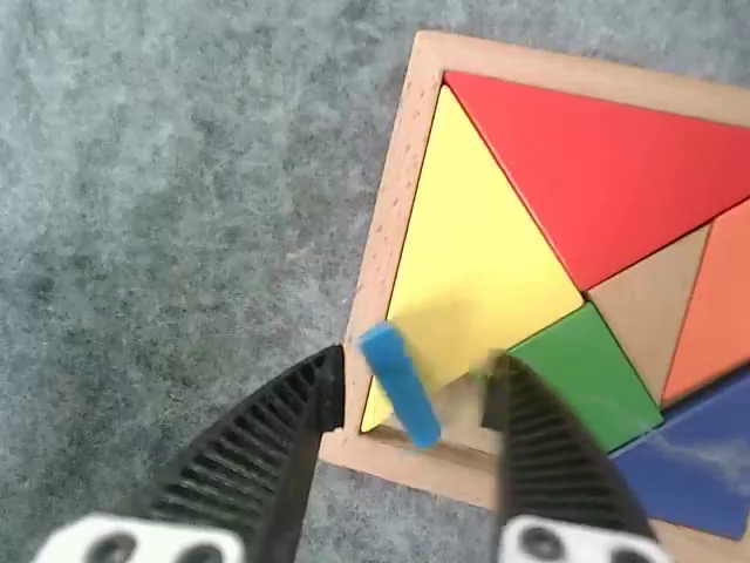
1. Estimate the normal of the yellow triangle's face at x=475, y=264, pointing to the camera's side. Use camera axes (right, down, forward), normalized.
x=-0.15, y=0.02, z=-0.99
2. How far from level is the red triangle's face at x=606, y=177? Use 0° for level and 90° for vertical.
3°
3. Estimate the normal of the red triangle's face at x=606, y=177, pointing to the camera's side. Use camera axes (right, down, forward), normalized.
x=-0.13, y=0.01, z=-0.99
